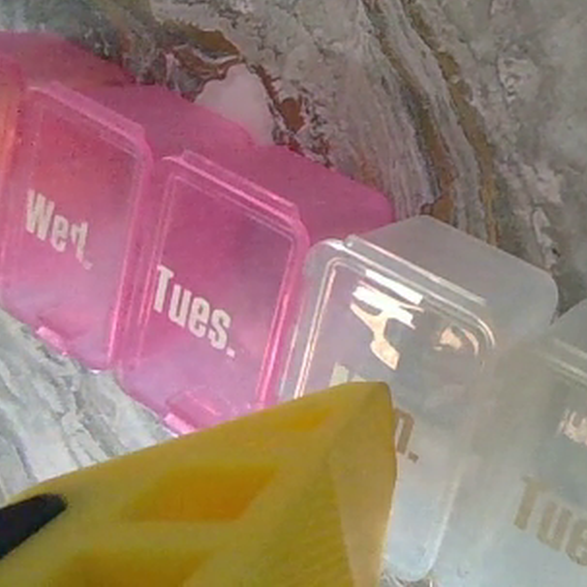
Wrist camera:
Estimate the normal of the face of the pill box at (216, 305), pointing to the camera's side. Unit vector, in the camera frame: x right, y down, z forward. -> [-0.63, 0.23, -0.74]
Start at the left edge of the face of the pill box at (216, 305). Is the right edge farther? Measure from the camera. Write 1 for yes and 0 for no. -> 0
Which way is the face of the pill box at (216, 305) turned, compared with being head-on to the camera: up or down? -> down
